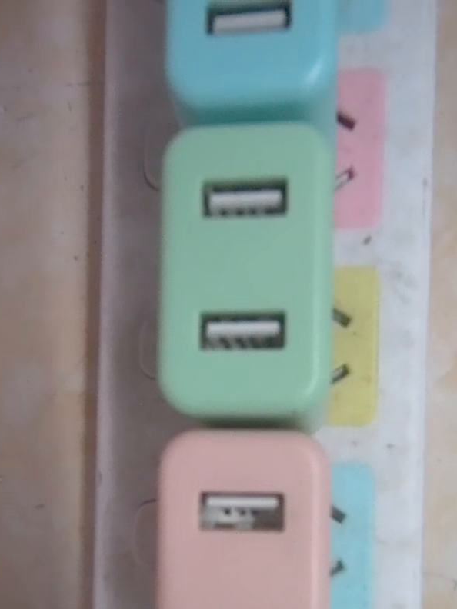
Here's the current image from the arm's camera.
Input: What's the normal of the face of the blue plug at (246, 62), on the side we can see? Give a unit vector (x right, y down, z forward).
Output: x=-0.14, y=-0.30, z=-0.95
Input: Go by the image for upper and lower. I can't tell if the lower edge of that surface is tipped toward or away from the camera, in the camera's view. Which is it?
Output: toward the camera
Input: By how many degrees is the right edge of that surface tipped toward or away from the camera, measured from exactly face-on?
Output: 7 degrees toward the camera
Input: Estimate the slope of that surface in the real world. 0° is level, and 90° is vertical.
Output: 3 degrees
